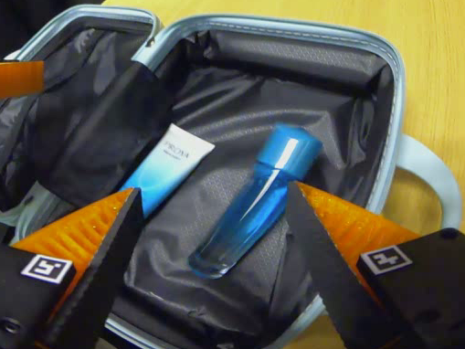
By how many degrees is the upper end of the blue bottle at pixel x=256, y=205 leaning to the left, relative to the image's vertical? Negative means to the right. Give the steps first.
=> Ends: upper x=304, y=129; lower x=200, y=275
Result: -36
